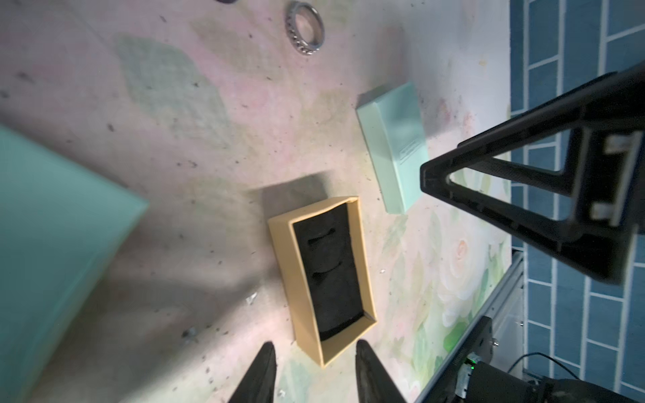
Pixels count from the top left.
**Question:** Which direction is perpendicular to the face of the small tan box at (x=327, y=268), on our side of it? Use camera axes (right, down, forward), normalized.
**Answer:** x=0.60, y=0.04, z=-0.80

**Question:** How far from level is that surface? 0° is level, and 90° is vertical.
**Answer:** 2°

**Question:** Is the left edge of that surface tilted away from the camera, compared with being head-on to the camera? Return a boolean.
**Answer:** false

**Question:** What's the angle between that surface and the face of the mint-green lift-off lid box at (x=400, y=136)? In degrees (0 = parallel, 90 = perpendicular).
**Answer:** 1°

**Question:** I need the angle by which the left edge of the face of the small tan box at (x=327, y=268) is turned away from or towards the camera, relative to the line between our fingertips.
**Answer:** towards by 35°

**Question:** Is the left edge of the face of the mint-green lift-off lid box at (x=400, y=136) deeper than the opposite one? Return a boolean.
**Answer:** false

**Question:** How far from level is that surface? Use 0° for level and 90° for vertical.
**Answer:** 1°

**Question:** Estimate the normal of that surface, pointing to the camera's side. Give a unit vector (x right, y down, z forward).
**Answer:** x=0.61, y=0.03, z=-0.79

